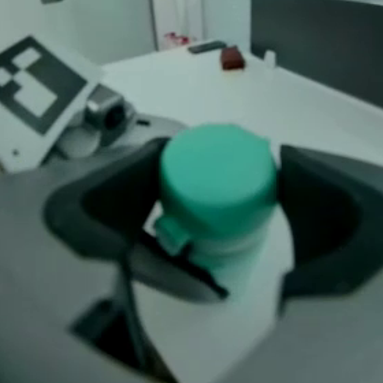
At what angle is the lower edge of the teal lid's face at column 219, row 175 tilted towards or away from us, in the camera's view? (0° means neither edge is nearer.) towards us by 18 deg
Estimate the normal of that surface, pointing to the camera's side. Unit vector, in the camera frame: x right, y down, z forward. x=-0.07, y=-0.24, z=-0.97
